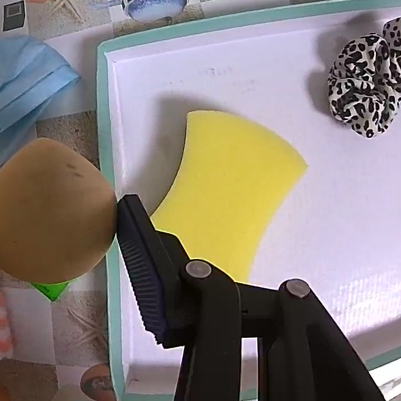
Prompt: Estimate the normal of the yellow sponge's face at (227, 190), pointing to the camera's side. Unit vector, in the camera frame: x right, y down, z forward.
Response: [0.01, 0.06, -1.00]

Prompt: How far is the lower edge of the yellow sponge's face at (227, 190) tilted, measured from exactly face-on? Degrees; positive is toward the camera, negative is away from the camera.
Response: -2

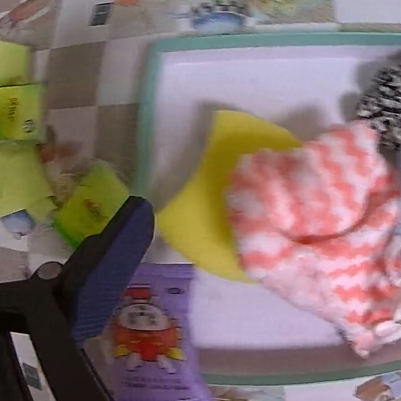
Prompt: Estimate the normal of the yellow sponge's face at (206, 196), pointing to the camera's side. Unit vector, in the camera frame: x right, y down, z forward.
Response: [-0.28, -0.09, -0.95]

